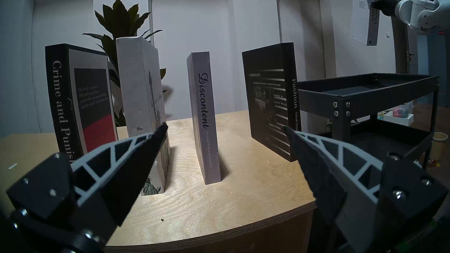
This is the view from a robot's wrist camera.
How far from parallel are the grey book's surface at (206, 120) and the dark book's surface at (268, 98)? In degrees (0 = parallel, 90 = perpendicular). 81 deg
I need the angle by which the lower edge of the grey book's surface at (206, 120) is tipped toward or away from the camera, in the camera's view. 16 deg away
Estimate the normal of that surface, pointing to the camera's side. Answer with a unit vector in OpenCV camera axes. (0.21, 0.30, -0.93)
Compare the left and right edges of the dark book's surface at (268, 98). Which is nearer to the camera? right
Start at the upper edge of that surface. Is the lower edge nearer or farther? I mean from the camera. farther
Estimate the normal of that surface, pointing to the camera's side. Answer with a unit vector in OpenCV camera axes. (-0.92, 0.23, -0.30)
